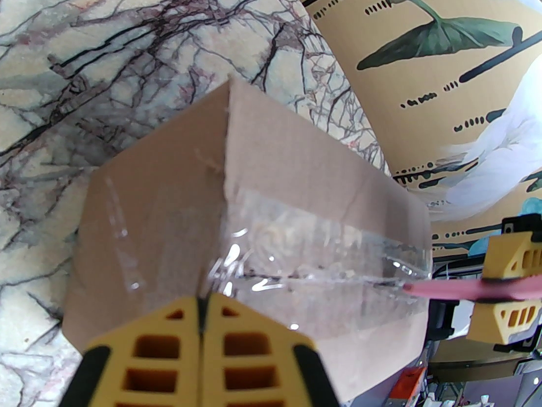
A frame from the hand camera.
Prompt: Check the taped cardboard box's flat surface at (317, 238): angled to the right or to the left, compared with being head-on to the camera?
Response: Right

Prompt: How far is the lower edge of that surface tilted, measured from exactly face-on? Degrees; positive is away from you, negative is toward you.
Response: -5

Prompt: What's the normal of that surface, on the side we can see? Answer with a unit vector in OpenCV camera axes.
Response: [0.71, -0.12, -0.69]

